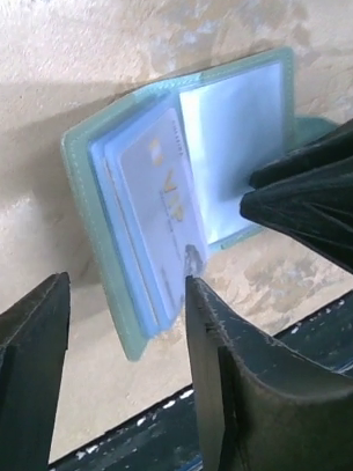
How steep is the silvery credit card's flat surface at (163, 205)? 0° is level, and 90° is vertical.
38°
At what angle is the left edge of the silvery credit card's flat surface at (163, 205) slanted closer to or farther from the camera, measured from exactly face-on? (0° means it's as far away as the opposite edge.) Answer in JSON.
{"direction": "closer", "degrees": 65}
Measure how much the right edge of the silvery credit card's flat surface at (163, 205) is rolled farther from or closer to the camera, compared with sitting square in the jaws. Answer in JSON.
{"direction": "farther", "degrees": 62}
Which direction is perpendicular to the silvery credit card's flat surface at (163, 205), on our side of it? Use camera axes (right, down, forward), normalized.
[0.92, 0.01, -0.40]
